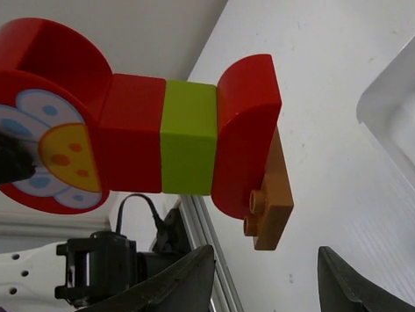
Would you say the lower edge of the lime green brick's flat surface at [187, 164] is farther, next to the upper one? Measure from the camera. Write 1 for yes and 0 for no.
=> 1
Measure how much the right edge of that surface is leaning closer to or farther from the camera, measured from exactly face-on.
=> 3° closer to the camera
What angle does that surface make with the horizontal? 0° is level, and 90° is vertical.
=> 76°
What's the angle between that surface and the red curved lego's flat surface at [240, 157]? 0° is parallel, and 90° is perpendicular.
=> 0°
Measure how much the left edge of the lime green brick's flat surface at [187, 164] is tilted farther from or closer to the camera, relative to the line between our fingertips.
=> 8° closer to the camera
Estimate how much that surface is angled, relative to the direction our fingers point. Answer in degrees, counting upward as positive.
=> 1
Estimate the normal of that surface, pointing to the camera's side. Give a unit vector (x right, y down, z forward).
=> x=0.00, y=0.64, z=-0.77
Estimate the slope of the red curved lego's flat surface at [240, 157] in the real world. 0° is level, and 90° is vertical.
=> 76°
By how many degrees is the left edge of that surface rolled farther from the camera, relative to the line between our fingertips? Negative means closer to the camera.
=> -8
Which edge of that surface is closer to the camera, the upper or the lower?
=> The upper edge
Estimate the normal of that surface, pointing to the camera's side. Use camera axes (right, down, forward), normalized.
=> x=-0.01, y=0.64, z=-0.77
